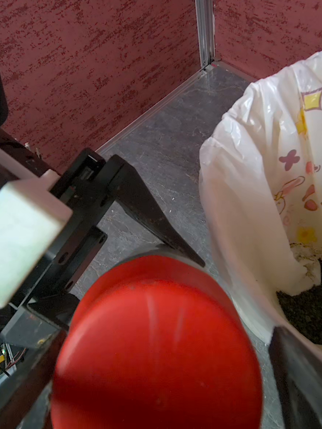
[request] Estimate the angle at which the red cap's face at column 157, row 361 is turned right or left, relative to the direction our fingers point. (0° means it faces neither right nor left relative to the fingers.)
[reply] right by 5 degrees
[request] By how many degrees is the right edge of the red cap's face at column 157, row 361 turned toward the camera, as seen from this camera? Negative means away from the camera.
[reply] -2
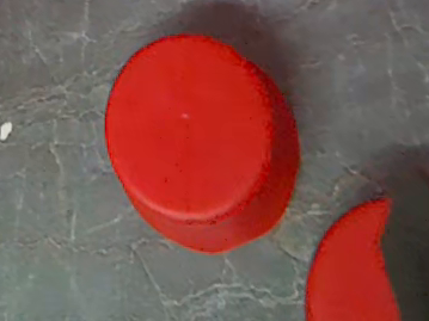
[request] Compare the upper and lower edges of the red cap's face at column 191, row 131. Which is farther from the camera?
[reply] upper
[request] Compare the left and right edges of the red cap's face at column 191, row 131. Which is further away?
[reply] left
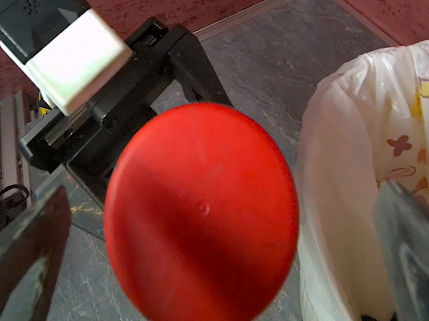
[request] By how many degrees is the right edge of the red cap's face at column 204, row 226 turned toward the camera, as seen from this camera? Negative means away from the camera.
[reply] -2
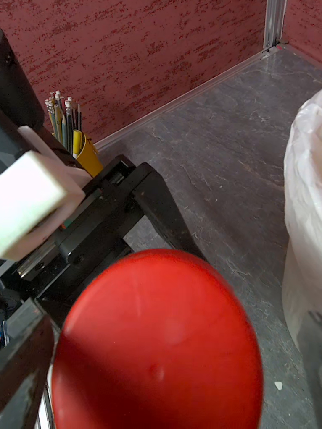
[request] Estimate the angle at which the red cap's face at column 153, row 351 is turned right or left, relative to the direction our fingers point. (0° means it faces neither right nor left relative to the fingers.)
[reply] 0 degrees
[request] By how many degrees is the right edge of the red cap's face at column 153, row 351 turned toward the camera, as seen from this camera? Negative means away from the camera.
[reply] 4
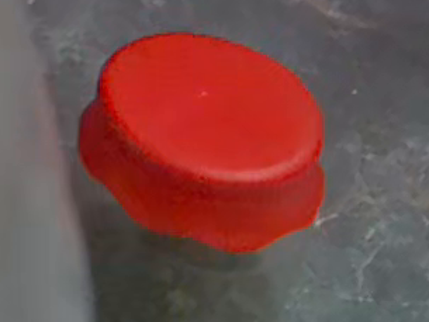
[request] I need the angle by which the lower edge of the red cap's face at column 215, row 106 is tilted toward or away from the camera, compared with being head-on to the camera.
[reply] toward by 42 degrees
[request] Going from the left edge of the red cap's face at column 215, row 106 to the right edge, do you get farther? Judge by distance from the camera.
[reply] yes
